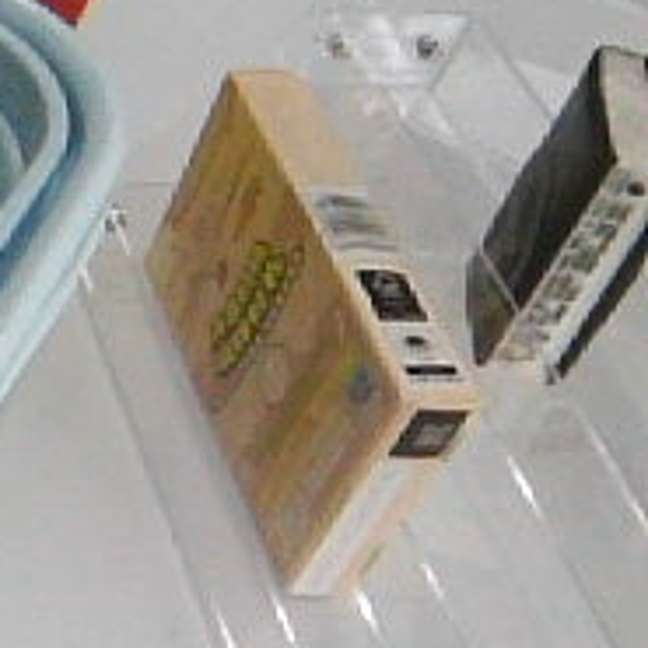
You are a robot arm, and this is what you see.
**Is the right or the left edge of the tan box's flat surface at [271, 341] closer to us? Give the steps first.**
Normal (right, down, forward): (-0.87, -0.04, -0.50)
Result: The right edge

